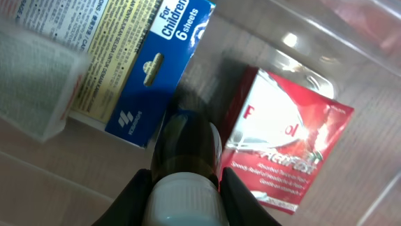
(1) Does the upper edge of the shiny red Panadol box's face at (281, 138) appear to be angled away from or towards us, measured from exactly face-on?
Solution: towards us
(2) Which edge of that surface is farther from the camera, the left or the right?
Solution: the right edge
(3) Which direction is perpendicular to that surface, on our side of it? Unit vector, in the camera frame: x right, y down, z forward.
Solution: [0.18, 0.20, -0.96]
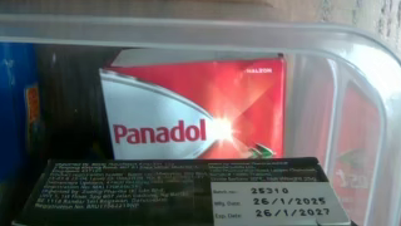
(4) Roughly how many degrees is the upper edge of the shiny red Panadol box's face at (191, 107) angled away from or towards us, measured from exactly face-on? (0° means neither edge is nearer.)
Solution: towards us by 18°
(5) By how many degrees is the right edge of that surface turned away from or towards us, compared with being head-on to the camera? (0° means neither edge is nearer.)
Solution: towards us by 2°
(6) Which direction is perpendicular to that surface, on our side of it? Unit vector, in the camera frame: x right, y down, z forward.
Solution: [-0.01, 0.31, -0.95]
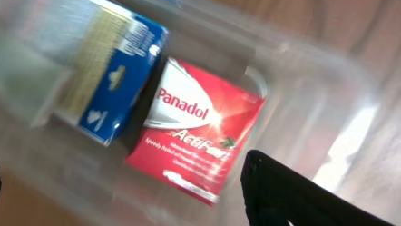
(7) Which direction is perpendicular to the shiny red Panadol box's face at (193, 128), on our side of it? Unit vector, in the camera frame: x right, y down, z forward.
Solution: [0.12, 0.12, -0.99]
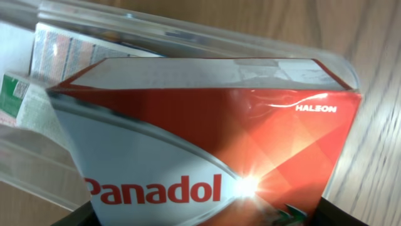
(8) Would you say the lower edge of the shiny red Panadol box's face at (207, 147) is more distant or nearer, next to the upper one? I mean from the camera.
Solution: more distant
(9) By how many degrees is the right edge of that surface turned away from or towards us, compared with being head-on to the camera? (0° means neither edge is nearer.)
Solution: away from us by 5°
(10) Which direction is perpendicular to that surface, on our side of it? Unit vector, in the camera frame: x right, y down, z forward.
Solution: [0.05, 0.38, -0.92]
